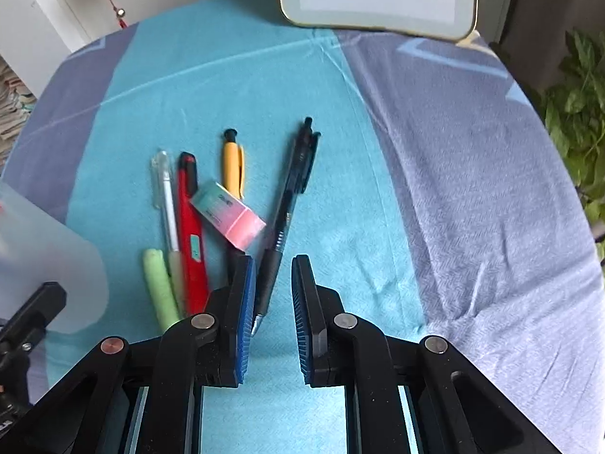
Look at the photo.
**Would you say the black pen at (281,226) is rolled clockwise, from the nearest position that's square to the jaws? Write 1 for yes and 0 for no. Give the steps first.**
Ends: upper (311,117); lower (250,334)
Axis, lower to upper (right, down, forward): (0.23, -0.91, 0.35)
Fingers: (-0.09, -0.38, 0.92)
Result: 1

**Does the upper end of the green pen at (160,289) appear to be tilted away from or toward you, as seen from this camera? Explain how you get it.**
Ends: upper (150,248); lower (172,330)
Axis, lower to upper (right, down, forward): (-0.45, -0.80, 0.39)
Result: Away.

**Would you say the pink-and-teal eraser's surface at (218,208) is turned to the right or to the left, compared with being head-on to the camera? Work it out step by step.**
Normal (right, down, forward): (-0.37, -0.32, -0.87)
Result: Left.

